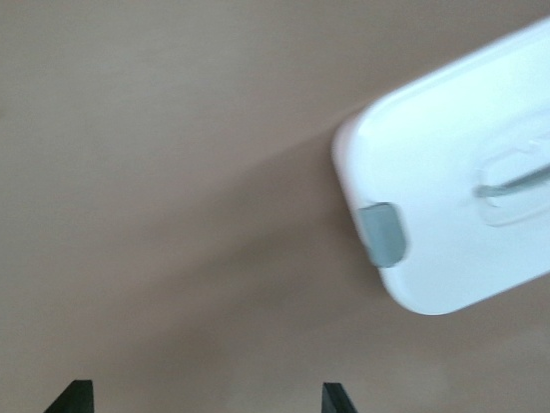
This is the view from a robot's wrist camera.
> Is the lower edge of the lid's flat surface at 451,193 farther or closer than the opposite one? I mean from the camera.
farther
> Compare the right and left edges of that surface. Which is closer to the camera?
left
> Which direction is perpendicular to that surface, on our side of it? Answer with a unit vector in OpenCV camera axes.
x=0.15, y=0.23, z=-0.96
